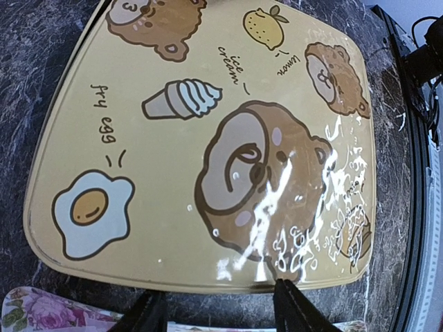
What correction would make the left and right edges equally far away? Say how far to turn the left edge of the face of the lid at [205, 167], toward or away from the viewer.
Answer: Turn it 18° away from the viewer.
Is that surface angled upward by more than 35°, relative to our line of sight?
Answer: Nope.
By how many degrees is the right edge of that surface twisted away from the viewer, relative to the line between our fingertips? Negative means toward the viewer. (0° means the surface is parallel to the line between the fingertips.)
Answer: 21
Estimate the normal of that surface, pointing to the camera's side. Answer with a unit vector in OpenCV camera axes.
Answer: [0.36, -0.23, -0.90]
